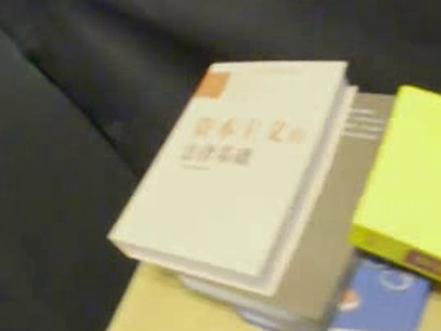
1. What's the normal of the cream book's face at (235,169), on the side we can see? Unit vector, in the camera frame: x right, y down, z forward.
x=-0.36, y=-0.62, z=-0.70
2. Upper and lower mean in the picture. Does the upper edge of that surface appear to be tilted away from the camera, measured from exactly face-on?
yes
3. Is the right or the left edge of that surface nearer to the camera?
right
